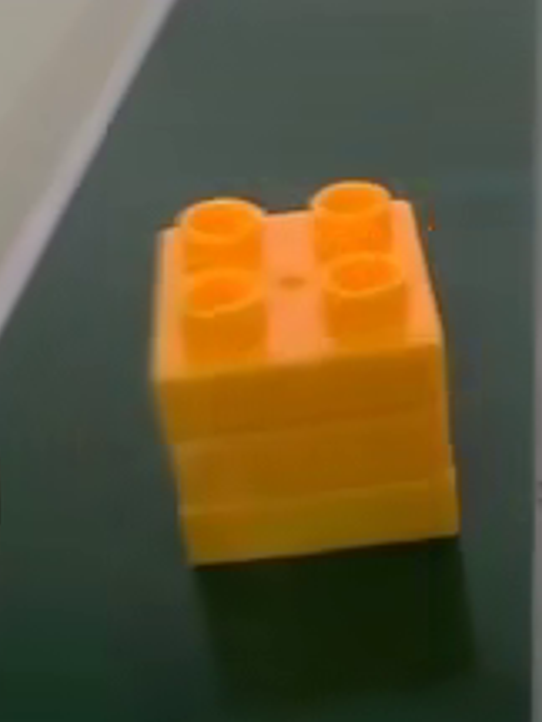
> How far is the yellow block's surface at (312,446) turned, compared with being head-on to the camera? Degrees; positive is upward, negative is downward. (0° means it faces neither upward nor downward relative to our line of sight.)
-36
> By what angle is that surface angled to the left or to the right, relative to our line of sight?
2° to the right
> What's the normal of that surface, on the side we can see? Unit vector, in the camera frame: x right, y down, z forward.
x=0.01, y=0.53, z=-0.85
